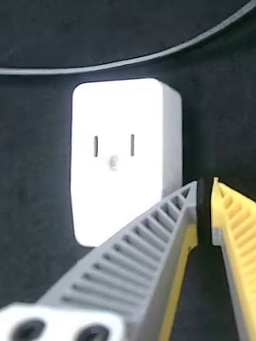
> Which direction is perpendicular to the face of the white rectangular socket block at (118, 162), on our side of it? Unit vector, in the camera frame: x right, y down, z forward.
[-0.27, -0.04, -0.96]
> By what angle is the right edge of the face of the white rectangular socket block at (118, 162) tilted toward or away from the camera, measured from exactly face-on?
toward the camera by 17 degrees
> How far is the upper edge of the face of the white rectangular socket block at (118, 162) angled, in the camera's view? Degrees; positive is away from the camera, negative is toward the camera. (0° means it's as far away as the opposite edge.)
4
